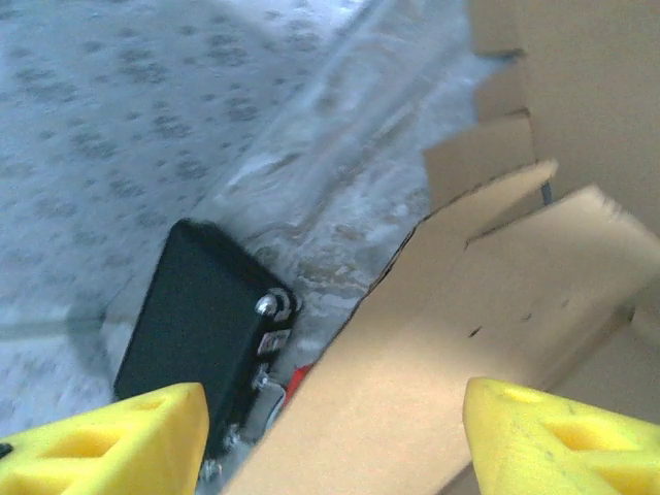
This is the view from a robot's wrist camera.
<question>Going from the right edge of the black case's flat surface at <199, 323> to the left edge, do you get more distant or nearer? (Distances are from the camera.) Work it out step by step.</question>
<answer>Normal (right, down, forward): (-0.57, -0.04, -0.82)
Result: more distant</answer>
